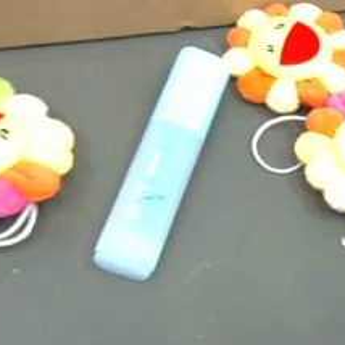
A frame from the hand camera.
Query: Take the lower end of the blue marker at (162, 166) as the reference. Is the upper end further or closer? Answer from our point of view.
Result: further
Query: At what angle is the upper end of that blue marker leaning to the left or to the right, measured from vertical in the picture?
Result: right by 21 degrees
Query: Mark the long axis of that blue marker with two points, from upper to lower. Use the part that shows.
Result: (206, 50) and (121, 276)
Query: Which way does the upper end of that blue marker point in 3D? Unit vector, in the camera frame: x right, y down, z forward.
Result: (0.32, -0.79, 0.53)
